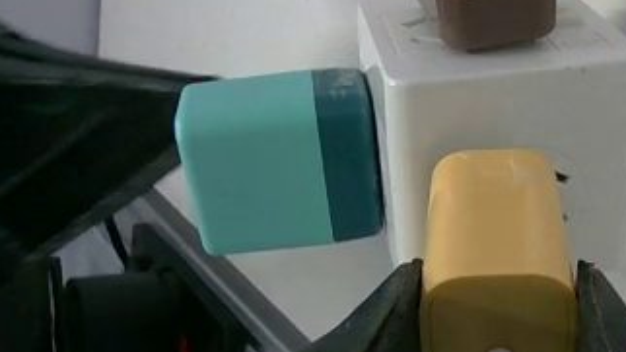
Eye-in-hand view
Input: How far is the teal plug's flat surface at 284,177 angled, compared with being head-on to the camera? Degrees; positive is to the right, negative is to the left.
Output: -7
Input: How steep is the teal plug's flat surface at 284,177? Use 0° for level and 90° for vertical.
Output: 61 degrees.
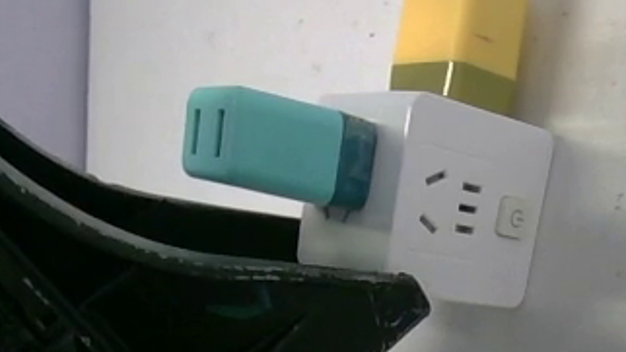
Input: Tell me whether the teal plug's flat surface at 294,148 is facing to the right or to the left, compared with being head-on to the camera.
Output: Right.
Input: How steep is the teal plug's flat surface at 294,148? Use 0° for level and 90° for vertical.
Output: 79 degrees.
